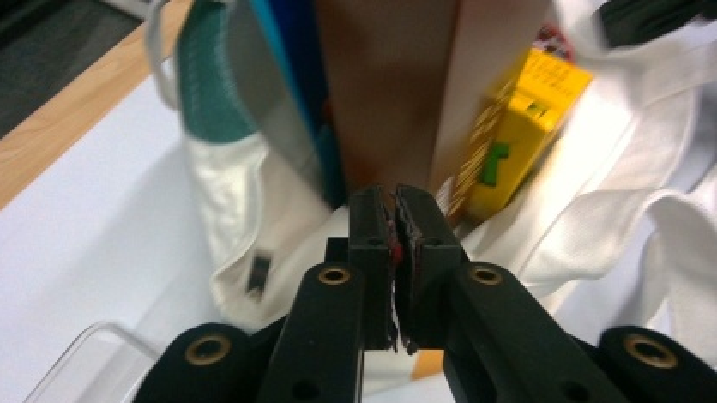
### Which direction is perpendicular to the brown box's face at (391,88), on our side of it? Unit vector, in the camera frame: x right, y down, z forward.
(-0.63, 0.68, -0.38)

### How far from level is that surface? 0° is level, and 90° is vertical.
88 degrees

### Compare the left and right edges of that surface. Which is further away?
the left edge

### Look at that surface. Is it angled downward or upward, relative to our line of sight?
downward

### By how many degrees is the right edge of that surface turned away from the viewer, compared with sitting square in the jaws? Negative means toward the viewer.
-39

